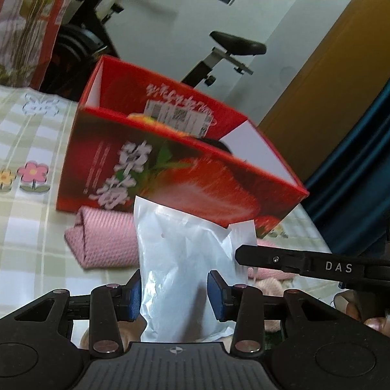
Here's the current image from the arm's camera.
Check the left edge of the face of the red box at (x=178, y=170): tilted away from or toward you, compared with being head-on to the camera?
toward me
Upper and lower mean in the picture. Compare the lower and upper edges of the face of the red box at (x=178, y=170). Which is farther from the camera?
the lower edge
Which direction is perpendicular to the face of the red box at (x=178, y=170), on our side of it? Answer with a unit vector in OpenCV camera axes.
x=0.22, y=0.68, z=-0.70
